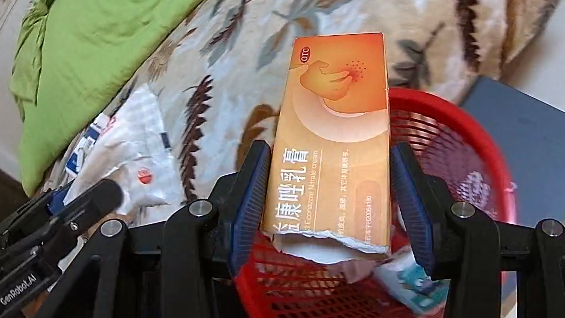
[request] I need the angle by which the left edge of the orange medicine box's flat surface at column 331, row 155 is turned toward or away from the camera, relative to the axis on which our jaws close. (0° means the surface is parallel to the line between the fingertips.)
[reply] 5° away
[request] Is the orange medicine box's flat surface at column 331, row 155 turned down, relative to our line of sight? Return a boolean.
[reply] false
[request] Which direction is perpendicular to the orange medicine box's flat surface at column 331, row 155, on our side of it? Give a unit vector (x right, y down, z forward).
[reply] [-0.21, -0.40, -0.89]
